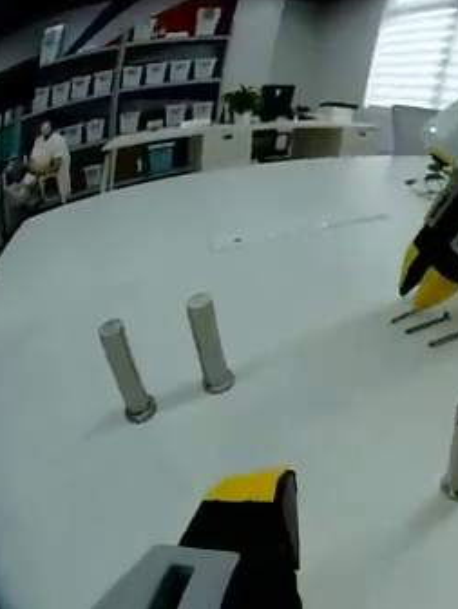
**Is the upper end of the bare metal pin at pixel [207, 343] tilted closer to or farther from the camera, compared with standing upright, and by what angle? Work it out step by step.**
Ends: upper [197, 293]; lower [221, 393]
Axis, lower to upper (right, down, forward): [-0.16, -0.88, -0.46]
Up: [-0.14, -0.87, -0.47]
Result: 1° farther

